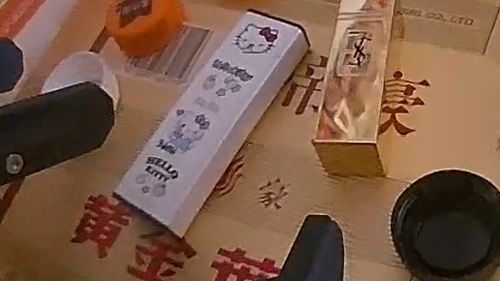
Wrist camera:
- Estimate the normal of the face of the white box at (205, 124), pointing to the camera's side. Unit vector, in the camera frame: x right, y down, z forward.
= x=-0.32, y=-0.49, z=-0.81
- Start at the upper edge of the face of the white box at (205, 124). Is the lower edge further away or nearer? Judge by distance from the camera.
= nearer
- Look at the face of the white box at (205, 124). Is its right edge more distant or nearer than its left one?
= nearer
